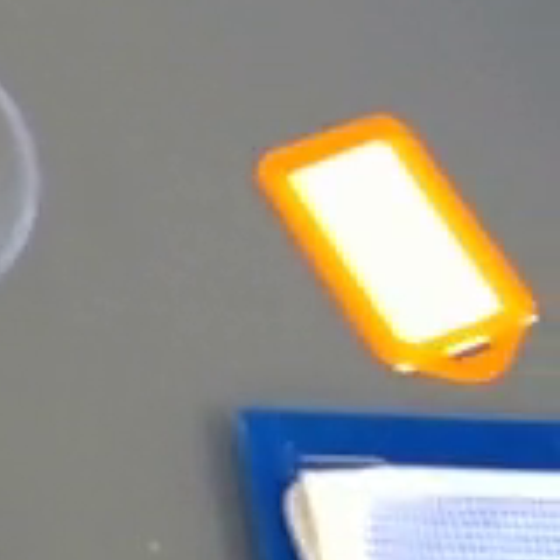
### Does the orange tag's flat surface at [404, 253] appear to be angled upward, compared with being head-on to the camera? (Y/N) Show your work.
Normal (right, down, forward): [0.42, -0.43, -0.80]
Result: Y

